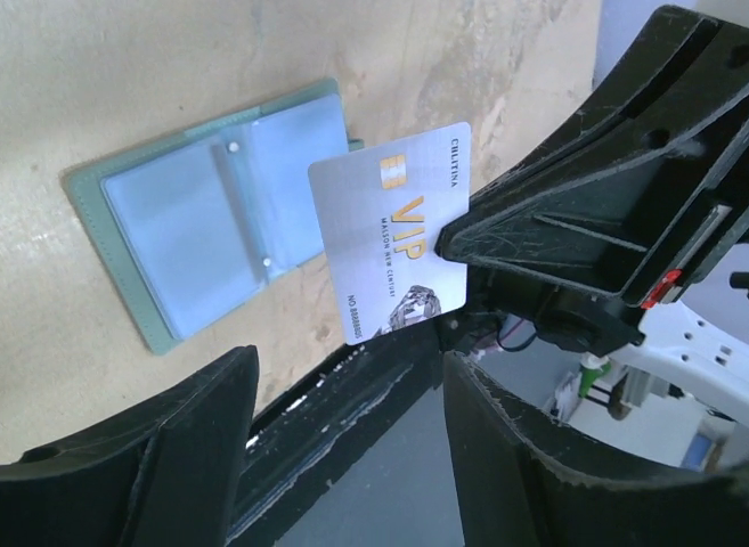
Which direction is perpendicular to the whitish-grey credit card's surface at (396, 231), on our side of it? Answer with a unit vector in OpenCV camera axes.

(0.28, 0.60, -0.75)

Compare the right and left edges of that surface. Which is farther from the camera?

right

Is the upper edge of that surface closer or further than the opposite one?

closer

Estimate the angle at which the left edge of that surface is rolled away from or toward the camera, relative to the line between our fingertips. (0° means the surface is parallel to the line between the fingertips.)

toward by 16 deg

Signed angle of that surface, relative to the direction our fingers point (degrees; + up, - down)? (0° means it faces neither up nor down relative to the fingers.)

10

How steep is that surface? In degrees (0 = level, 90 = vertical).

32 deg

